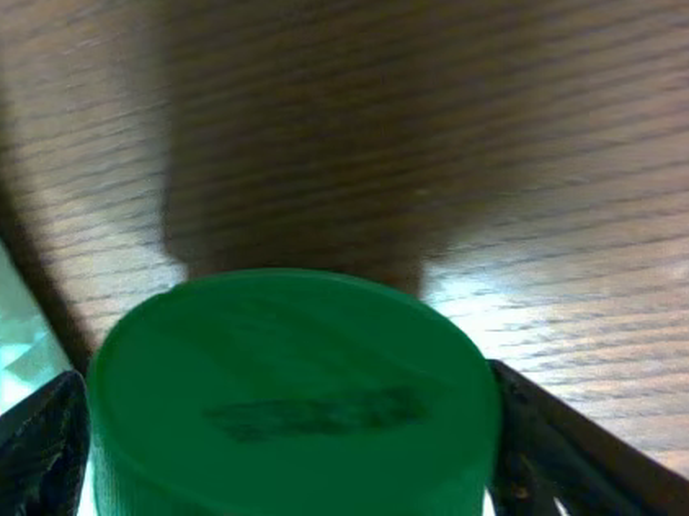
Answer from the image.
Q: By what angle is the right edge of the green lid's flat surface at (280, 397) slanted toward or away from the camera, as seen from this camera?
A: Away from the camera by 4°.
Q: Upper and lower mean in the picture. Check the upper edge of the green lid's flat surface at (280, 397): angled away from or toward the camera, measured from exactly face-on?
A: Away from the camera.
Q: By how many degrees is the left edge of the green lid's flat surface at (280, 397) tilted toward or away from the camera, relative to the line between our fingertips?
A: Toward the camera by 2°.
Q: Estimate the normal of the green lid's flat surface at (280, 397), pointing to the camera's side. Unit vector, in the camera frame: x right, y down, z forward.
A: x=0.12, y=-0.80, z=-0.59
